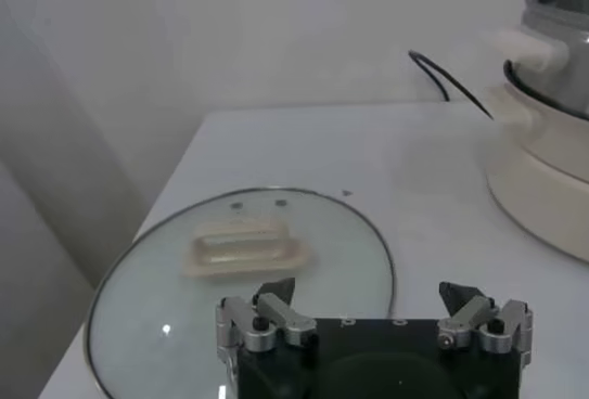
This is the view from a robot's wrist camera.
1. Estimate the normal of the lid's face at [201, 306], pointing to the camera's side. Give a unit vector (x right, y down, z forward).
x=-0.09, y=-0.78, z=-0.62
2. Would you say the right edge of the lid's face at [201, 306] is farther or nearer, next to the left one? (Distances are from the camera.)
Nearer
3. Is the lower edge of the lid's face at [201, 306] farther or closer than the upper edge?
Closer
